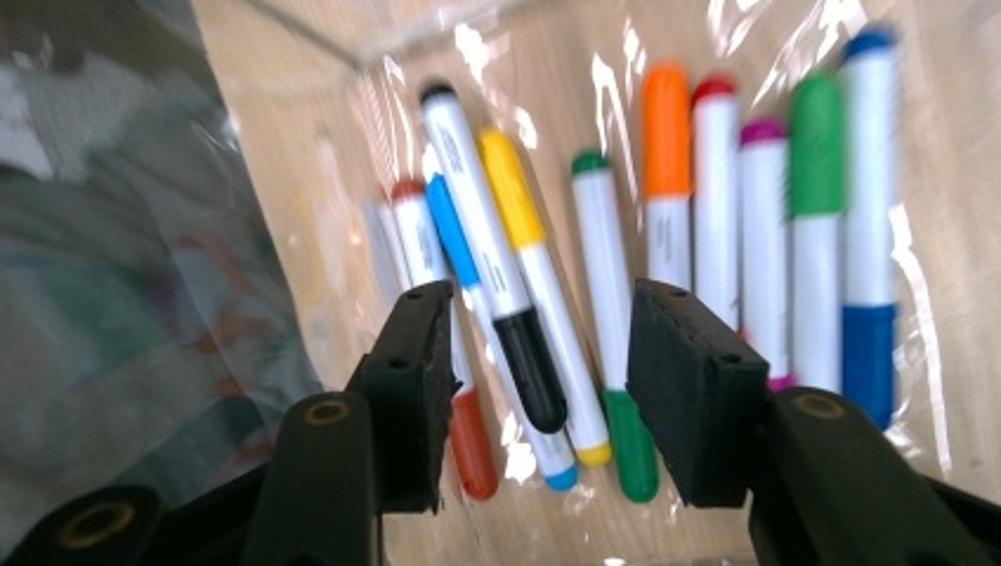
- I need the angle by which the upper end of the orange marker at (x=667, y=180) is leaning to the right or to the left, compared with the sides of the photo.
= 1 deg left.
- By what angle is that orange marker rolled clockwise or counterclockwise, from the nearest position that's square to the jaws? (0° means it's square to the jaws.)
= 3 deg CCW.
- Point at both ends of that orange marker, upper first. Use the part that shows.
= (x=664, y=64) and (x=670, y=289)
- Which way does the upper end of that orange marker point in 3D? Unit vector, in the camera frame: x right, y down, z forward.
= (-0.05, -1.00, -0.09)
